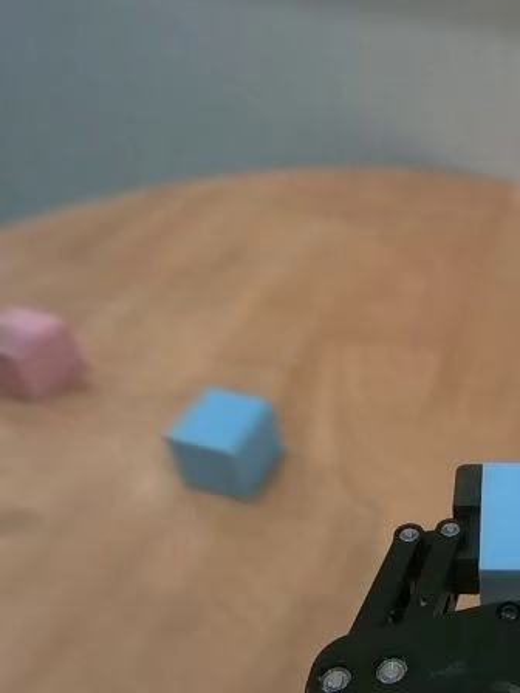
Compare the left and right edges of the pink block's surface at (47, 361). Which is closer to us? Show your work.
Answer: Normal (right, down, forward): (0.81, 0.23, -0.54)
Result: left
